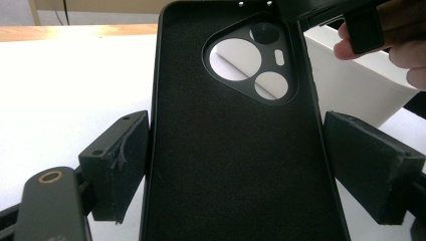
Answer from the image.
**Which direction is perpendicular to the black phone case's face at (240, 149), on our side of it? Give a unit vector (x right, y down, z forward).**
(0.01, -0.43, -0.90)

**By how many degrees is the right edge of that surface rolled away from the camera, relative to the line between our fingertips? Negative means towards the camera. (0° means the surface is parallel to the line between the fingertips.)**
1

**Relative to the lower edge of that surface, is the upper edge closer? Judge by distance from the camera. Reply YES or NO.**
NO

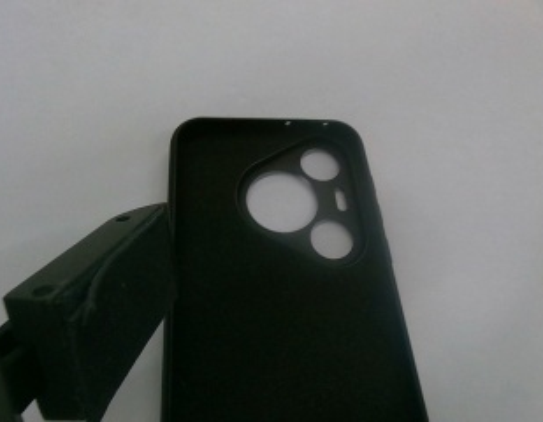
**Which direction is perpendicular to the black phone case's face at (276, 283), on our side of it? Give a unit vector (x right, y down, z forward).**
(0.10, -0.49, -0.87)

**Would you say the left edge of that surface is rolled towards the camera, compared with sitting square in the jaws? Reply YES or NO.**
YES

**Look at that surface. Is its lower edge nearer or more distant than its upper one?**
Nearer.

